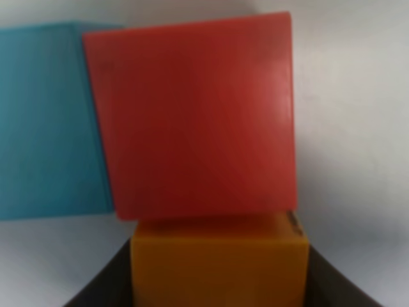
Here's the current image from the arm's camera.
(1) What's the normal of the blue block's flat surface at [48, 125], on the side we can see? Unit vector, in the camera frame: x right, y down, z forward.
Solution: (-0.05, 0.26, -0.97)
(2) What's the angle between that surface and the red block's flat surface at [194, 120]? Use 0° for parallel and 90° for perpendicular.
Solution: 3°.
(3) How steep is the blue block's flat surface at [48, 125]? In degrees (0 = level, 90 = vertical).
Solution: 2°.
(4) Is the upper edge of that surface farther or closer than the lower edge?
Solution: Closer.
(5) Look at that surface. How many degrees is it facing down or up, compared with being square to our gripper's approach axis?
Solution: 8° up.
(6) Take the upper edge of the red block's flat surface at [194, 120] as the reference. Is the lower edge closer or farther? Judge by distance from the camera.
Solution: Farther.
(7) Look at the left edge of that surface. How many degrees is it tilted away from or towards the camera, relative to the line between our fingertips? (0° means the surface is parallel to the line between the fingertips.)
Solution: 3° away.
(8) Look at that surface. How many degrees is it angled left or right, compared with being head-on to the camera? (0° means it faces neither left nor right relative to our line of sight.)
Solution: 5° left.
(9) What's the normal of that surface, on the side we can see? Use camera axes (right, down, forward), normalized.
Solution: (-0.06, 0.30, -0.95)
